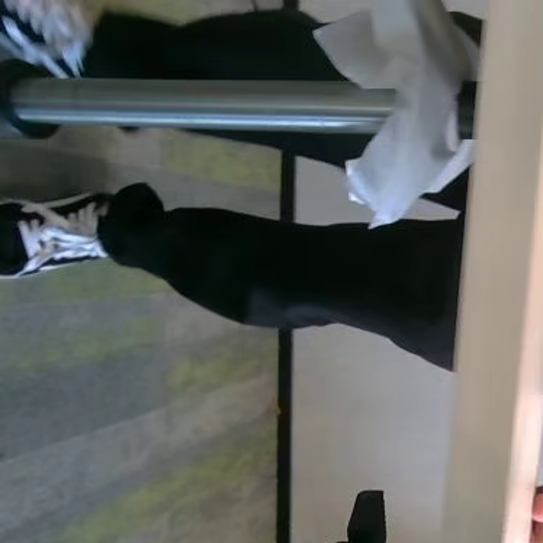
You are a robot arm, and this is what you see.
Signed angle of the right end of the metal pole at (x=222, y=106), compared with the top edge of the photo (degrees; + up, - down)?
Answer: -2
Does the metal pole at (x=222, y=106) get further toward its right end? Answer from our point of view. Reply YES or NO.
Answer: NO
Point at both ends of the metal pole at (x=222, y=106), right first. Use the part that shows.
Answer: (x=394, y=110) and (x=8, y=99)
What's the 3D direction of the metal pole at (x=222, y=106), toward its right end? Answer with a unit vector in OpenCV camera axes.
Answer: (0.84, 0.08, -0.54)
